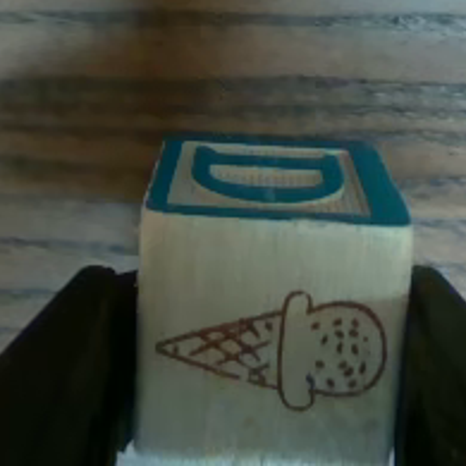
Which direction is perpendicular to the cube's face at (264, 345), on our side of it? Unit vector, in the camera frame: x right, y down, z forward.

[0.00, 0.27, -0.96]

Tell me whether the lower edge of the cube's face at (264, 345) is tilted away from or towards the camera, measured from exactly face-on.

away

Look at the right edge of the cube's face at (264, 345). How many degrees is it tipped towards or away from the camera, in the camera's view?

2° away

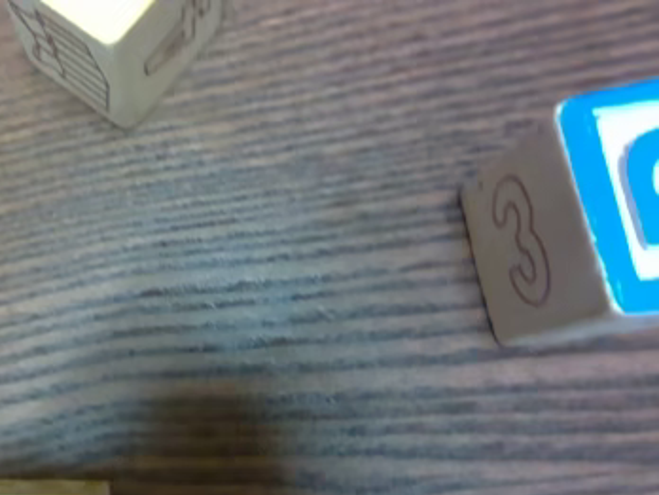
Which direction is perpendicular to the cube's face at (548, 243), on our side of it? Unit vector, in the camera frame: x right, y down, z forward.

[-0.96, 0.14, -0.24]

